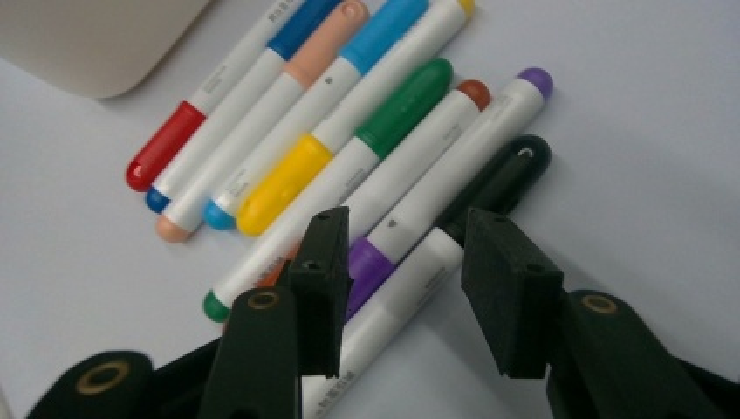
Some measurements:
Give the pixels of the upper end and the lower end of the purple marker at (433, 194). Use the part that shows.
(545, 71) and (332, 304)

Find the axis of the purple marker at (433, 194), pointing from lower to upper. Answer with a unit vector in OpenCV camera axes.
x=0.68, y=-0.73, z=0.09

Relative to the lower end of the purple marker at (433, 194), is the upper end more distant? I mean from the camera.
yes

